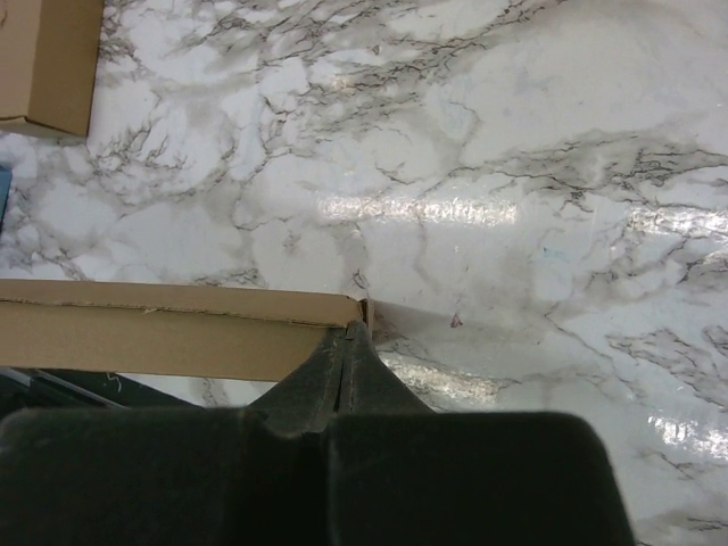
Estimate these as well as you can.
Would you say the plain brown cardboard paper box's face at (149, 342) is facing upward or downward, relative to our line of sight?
Downward

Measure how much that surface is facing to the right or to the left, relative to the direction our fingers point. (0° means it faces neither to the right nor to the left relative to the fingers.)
4° to the left

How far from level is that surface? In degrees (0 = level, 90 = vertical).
25°

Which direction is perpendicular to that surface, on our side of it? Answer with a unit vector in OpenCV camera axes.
(-0.06, 0.11, -0.99)

